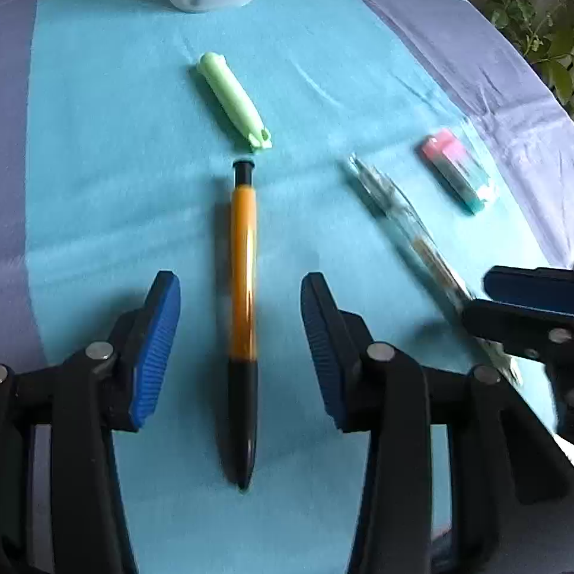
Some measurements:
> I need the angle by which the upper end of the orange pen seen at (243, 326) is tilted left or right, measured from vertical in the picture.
0°
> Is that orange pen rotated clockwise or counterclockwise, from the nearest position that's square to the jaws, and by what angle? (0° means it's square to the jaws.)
0°
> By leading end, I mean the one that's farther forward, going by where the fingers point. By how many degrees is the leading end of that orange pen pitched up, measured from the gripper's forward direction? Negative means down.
48
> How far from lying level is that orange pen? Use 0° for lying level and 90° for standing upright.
3°
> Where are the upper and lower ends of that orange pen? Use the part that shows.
(243, 159) and (243, 488)
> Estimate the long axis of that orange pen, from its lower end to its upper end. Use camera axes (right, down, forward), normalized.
[-0.04, -0.98, 0.20]
